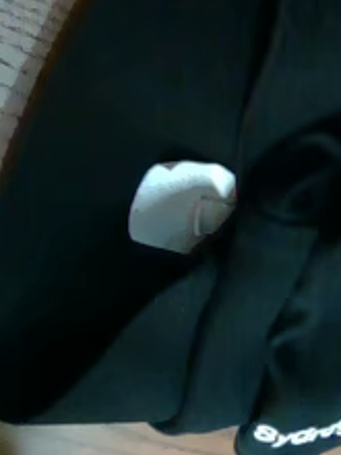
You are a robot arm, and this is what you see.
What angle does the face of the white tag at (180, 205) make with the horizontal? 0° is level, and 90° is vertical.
12 deg
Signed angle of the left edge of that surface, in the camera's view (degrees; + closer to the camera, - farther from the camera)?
3
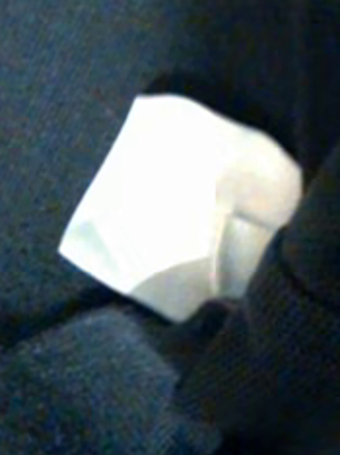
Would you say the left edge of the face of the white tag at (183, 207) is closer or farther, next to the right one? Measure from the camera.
farther
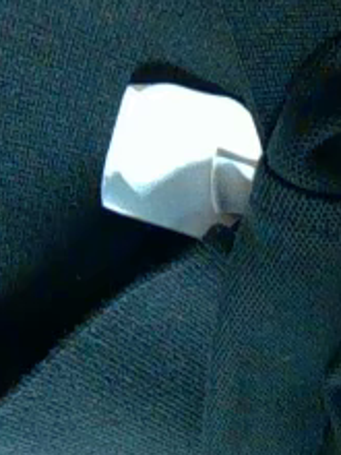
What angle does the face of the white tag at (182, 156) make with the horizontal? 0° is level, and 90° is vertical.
4 deg
